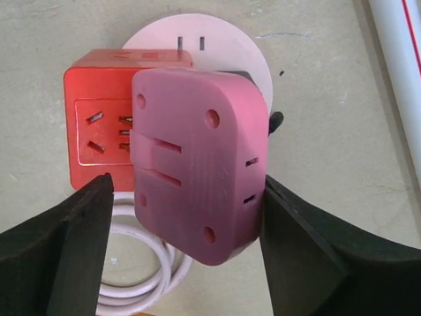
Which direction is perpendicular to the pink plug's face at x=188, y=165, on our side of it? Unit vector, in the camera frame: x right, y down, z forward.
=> (-0.66, 0.21, -0.72)
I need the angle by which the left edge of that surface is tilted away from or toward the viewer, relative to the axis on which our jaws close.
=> 45 degrees away.
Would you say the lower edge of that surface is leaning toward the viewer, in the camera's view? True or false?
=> False.
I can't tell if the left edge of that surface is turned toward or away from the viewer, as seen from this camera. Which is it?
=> Away.
